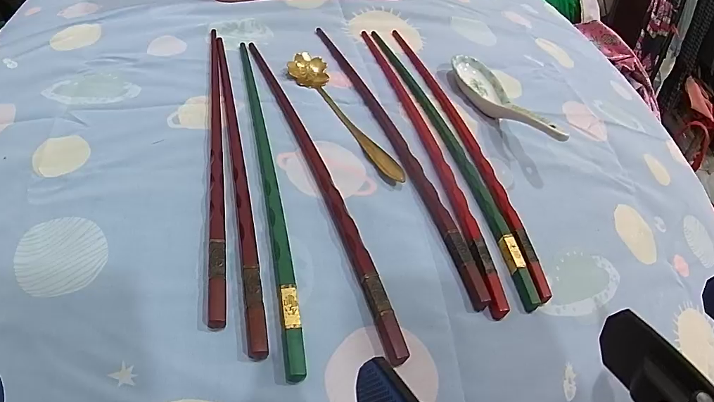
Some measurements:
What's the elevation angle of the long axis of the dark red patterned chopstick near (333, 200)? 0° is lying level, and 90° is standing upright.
1 degree
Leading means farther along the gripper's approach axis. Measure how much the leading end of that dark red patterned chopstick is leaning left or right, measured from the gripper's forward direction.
left by 10 degrees
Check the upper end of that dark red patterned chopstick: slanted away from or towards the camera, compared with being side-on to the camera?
away from the camera
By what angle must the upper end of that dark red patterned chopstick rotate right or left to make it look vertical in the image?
turn it right by 25 degrees
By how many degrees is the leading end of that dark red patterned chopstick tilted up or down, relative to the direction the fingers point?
up by 37 degrees
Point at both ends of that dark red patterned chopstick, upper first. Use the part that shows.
(249, 43) and (401, 363)
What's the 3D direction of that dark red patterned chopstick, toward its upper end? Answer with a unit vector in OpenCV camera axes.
(-0.38, -0.74, 0.56)
